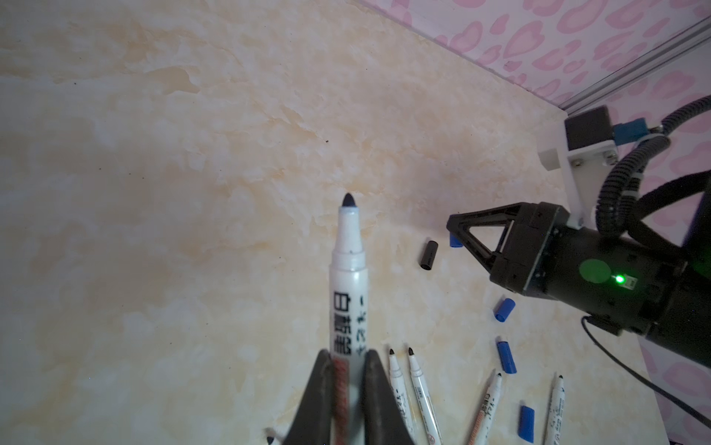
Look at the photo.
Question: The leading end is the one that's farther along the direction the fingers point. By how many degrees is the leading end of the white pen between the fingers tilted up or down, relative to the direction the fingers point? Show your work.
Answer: Ends: upper column 348, row 193; lower column 348, row 444
Axis, lower to upper (right, down, forward): (0.00, -1.00, -0.01)
Fingers: (-0.04, -0.45, 0.89)
Result: 64 deg up

